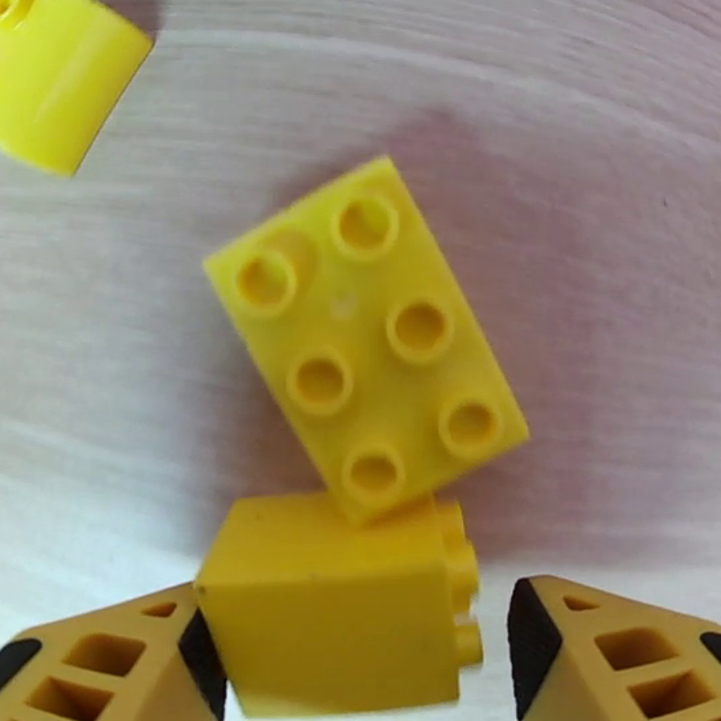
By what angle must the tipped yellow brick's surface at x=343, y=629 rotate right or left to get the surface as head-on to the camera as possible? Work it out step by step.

Normal (right, down, forward): (-0.04, 0.12, -0.99)
Result: turn it right by 5°

